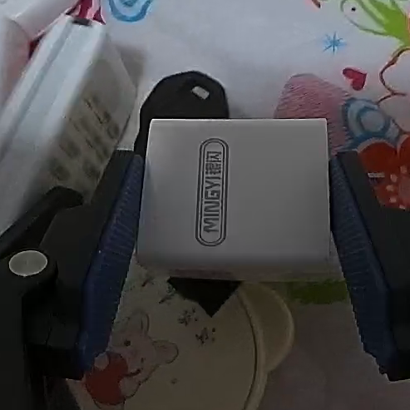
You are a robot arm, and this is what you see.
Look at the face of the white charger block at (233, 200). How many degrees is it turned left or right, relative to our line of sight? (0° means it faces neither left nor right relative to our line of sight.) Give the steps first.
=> Normal (right, down, forward): (-0.14, -0.25, -0.96)
Result: left by 5°
